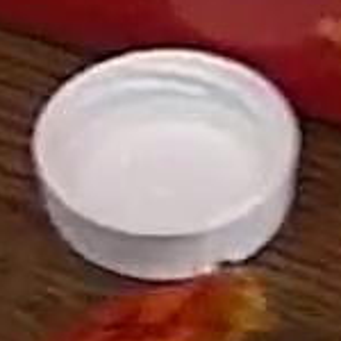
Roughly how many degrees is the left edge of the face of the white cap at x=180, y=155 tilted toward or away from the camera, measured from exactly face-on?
8° away from the camera

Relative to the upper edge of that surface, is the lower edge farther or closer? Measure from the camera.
Closer

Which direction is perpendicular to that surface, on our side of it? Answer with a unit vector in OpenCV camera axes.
[-0.10, -0.66, -0.74]

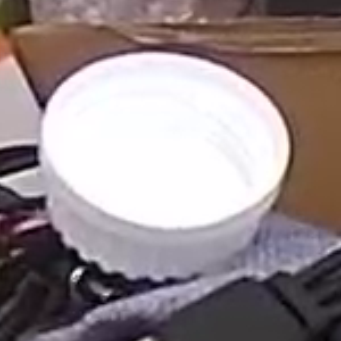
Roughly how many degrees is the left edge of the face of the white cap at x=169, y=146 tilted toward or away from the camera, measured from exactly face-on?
10° toward the camera

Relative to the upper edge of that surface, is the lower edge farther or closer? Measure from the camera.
Closer

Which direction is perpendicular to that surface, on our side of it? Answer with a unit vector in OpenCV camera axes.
[0.12, -0.70, -0.71]

